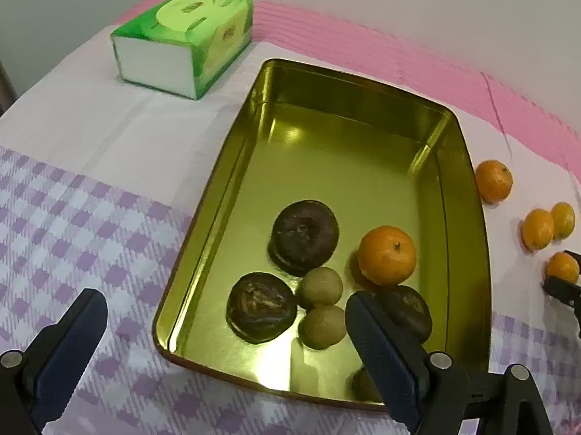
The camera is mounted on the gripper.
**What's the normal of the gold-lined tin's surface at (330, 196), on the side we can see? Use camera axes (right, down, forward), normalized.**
(0.18, -0.50, -0.85)

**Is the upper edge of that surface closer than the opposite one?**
Nope

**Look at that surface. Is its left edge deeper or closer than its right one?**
Closer

